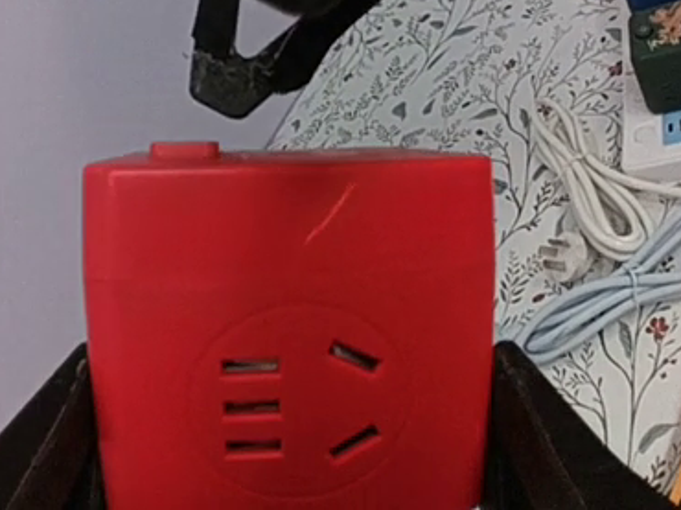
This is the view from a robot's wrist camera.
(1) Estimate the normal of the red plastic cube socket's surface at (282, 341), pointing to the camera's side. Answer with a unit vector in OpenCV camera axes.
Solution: (0.17, 0.18, -0.97)
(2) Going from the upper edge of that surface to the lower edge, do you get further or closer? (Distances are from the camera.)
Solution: further
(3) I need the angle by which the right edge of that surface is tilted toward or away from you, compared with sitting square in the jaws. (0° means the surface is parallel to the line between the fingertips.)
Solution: away from me by 6°
